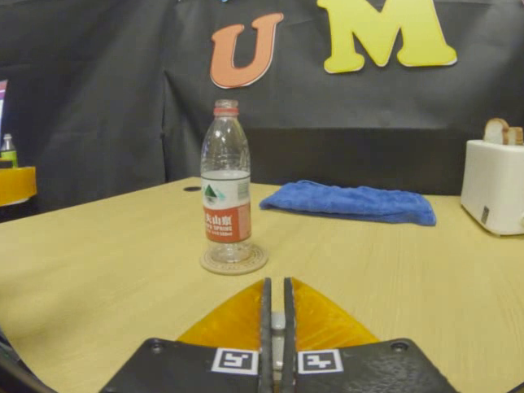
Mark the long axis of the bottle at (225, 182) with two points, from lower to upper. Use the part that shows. (232, 263) and (224, 100)
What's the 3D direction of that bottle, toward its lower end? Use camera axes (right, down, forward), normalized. x=0.02, y=0.97, z=0.24
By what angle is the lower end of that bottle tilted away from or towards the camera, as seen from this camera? 11 degrees away from the camera
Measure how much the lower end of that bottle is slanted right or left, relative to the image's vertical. 3 degrees right
